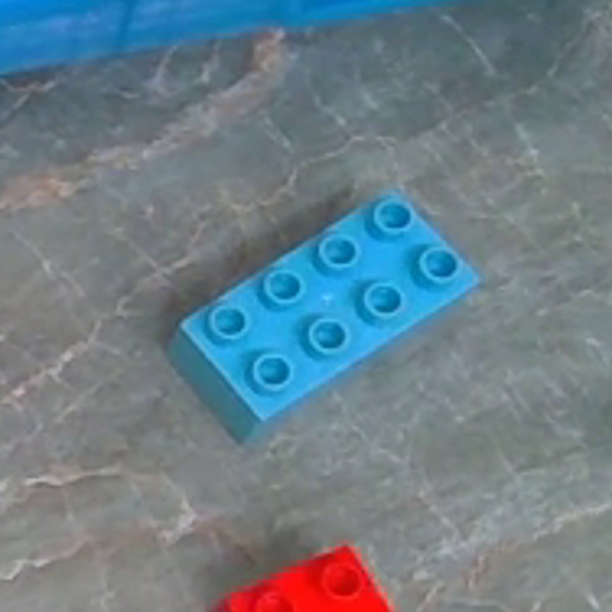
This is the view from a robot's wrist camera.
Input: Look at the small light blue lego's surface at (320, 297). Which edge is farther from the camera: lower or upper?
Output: The upper edge
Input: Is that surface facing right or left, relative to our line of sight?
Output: Right
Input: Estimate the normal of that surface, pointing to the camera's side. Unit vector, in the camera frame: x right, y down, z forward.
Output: [0.24, -0.43, -0.87]
